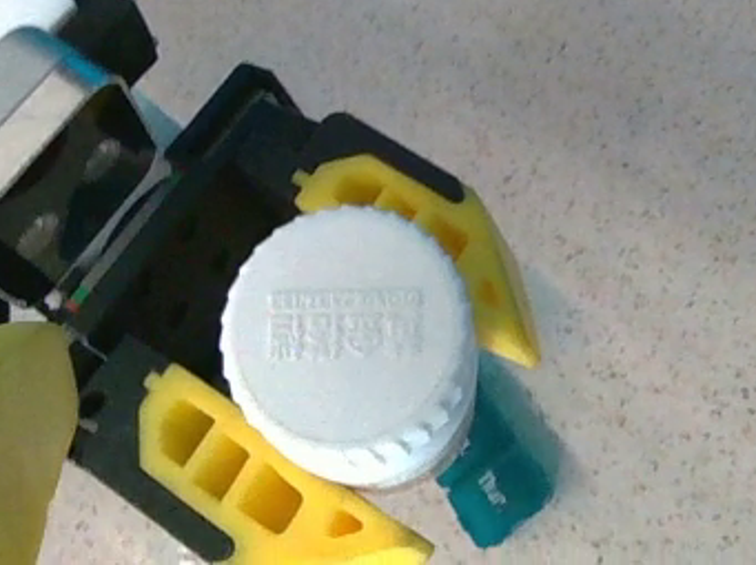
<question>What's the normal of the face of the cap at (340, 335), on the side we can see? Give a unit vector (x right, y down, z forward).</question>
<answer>[-0.07, -0.26, -0.96]</answer>
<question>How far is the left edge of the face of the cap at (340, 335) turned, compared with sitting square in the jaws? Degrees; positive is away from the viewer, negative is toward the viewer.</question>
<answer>1</answer>
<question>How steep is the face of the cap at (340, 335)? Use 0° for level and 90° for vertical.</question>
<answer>16°</answer>
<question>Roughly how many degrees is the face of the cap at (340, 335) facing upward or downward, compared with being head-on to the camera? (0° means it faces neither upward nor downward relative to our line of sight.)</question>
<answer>12° up</answer>
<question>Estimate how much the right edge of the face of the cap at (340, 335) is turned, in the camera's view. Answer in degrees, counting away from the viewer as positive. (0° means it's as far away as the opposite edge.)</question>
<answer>-7</answer>
